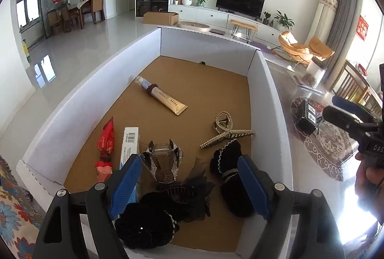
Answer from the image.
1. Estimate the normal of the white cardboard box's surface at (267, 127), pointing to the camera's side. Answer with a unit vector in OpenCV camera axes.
(-0.96, -0.28, 0.05)
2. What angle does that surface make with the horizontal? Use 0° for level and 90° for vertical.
89°
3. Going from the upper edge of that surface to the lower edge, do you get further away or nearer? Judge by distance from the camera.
nearer
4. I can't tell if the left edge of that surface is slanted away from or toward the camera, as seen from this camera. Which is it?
away
